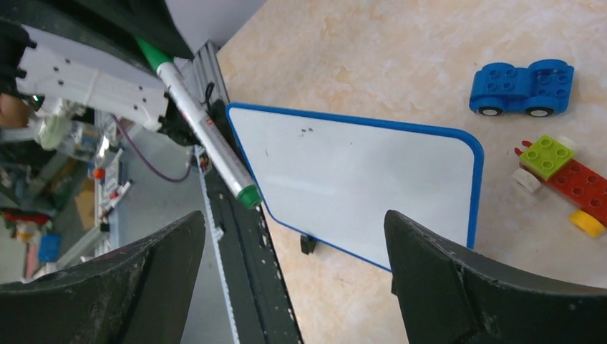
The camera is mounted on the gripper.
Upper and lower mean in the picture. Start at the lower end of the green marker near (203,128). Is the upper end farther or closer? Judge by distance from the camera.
farther
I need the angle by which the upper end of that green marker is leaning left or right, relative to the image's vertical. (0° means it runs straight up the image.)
34° left
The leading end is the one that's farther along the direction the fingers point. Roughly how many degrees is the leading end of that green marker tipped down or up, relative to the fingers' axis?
14° up
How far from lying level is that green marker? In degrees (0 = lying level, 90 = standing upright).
13°
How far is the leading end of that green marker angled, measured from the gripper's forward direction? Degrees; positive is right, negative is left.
-36
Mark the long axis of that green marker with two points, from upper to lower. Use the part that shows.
(142,35) and (255,206)
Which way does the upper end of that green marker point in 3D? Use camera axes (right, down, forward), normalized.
(-0.57, -0.74, 0.36)
